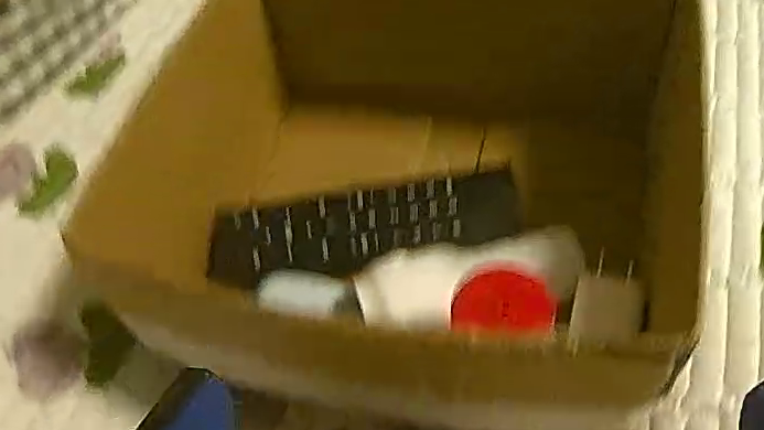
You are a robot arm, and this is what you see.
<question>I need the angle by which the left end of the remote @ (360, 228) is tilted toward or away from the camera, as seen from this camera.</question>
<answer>Away by 6 deg</answer>
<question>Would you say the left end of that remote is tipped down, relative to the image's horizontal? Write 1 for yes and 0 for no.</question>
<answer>1</answer>
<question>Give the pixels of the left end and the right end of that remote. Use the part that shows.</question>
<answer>(203, 258) and (518, 197)</answer>
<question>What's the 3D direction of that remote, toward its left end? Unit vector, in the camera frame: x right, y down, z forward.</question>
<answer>x=-0.98, y=0.19, z=0.06</answer>
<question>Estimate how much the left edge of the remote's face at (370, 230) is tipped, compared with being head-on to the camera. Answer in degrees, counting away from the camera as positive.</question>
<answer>11</answer>
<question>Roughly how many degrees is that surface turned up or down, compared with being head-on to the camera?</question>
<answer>Up by 32 deg</answer>
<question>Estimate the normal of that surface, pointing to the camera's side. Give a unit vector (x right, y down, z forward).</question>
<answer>x=-0.15, y=-0.55, z=-0.82</answer>
